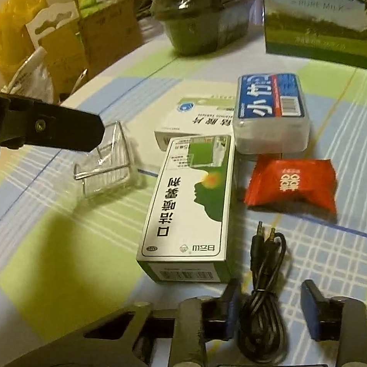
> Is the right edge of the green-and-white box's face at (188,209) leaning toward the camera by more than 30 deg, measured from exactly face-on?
No
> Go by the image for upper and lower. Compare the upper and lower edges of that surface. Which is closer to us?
Lower
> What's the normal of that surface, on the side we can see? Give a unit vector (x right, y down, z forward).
(-0.26, -0.67, -0.69)
